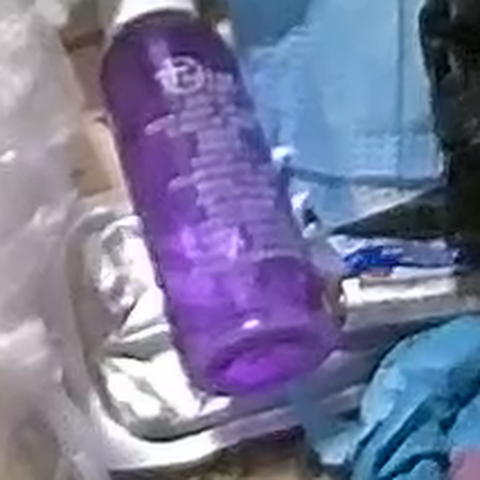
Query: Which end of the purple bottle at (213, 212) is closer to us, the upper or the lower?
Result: lower
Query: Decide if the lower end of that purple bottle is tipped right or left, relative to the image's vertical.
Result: right
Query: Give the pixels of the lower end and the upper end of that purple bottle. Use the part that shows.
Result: (287, 404) and (140, 18)
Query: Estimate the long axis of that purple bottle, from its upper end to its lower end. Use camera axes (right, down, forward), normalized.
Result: [0.34, 0.89, -0.30]
